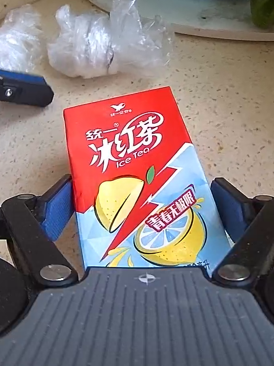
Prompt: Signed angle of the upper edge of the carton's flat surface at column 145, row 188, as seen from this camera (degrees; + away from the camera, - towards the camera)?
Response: 20

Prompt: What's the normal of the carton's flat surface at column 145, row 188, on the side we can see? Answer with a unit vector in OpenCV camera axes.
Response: [-0.09, -0.35, -0.93]

